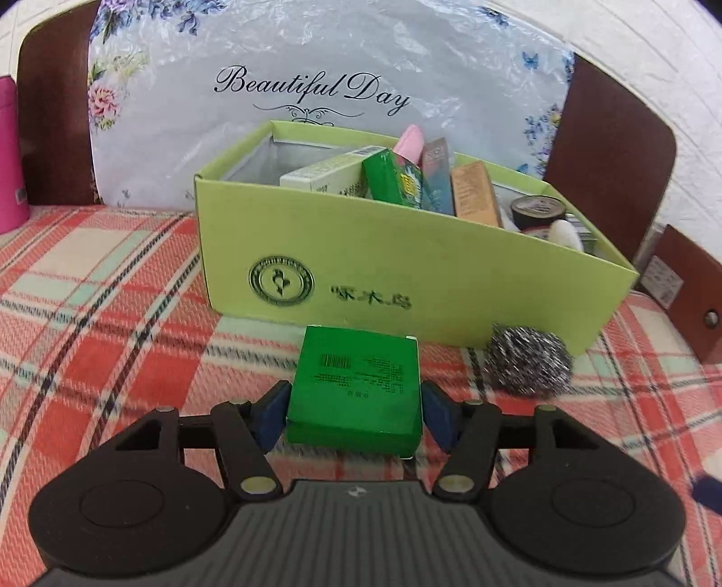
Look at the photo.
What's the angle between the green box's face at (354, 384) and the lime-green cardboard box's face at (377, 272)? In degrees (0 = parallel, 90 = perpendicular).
87 degrees
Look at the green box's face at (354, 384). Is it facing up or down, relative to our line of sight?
Up
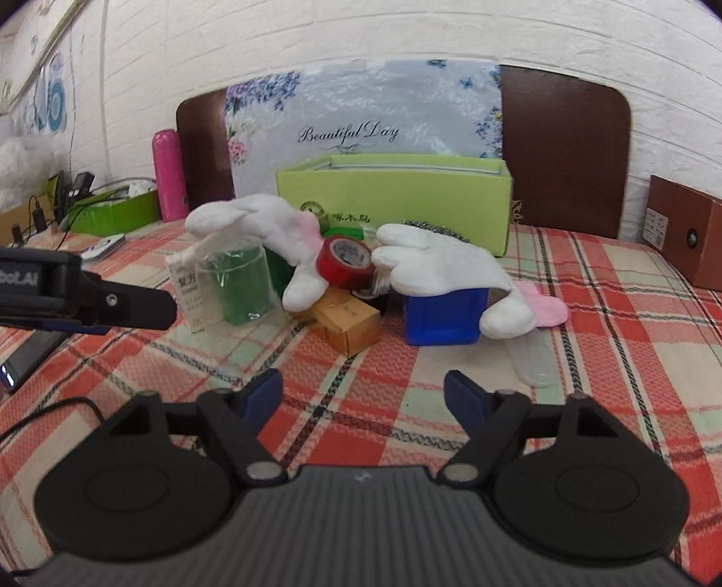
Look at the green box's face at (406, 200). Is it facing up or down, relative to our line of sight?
Down
